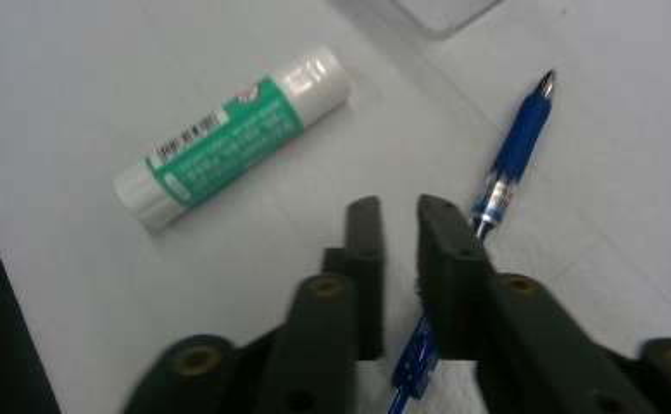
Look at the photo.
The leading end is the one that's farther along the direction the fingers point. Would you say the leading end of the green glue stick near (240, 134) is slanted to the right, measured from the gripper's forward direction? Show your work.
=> Ends: right (339, 63); left (133, 212)
Axis, left to right (right, down, forward): [0.79, -0.62, 0.06]
Fingers: [0.07, -0.31, 0.95]
Result: yes
